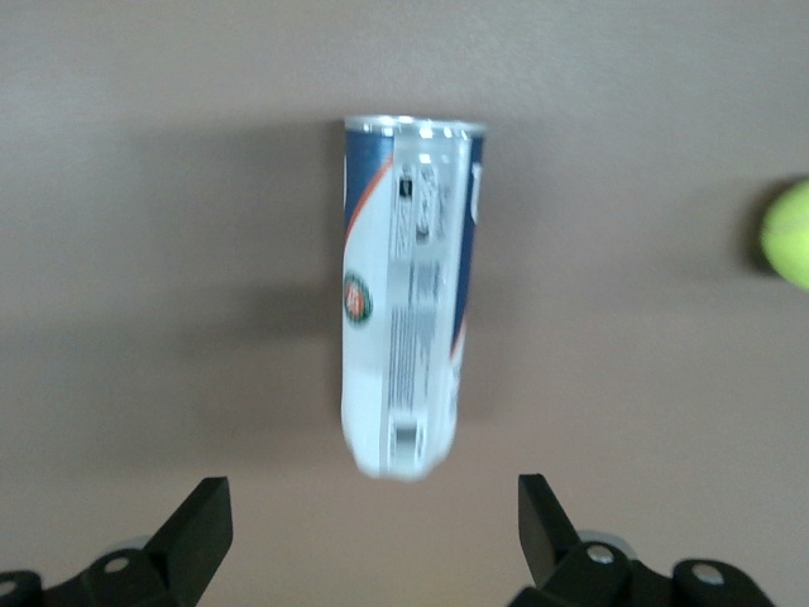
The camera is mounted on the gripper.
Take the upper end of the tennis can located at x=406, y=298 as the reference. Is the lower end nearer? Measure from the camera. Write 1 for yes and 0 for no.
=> 0
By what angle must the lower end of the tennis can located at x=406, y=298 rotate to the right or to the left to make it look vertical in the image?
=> Turn it 4 degrees to the right.
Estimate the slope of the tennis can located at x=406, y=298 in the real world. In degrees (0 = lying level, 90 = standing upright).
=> 1 degree.
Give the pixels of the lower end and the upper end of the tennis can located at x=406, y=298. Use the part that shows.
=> x=395, y=479 and x=418, y=116
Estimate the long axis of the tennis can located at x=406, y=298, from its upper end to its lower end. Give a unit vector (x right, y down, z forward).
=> [-0.06, 0.94, 0.35]
